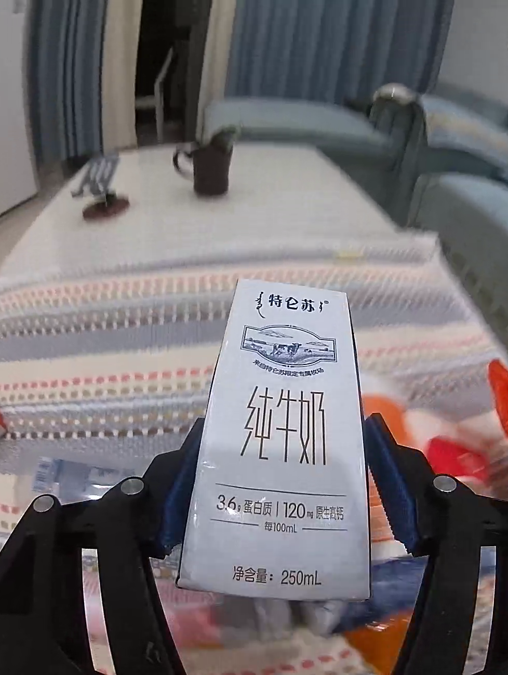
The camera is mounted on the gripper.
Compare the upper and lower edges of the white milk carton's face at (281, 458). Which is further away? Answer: Upper.
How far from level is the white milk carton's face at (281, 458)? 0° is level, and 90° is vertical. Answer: 1 deg.
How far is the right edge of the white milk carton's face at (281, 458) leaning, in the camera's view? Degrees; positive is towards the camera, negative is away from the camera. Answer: -7
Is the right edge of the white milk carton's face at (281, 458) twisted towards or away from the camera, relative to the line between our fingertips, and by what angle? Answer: 7 deg away.
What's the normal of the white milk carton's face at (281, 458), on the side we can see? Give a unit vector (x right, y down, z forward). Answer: (0.05, -0.67, -0.74)
